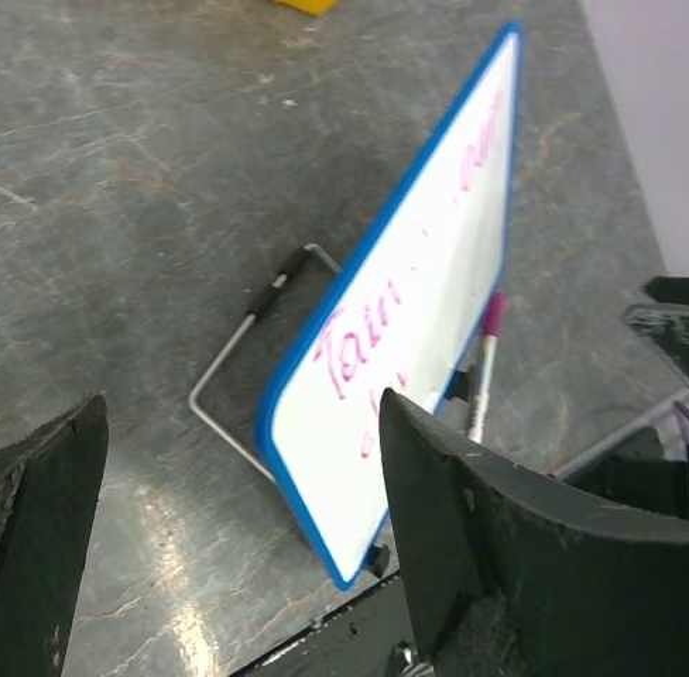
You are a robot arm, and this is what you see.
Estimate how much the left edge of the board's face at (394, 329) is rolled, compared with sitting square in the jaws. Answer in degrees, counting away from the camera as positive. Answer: -53
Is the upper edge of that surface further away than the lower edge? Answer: no
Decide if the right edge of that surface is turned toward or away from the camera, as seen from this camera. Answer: away
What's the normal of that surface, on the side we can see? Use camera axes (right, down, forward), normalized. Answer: x=0.88, y=0.27, z=-0.39
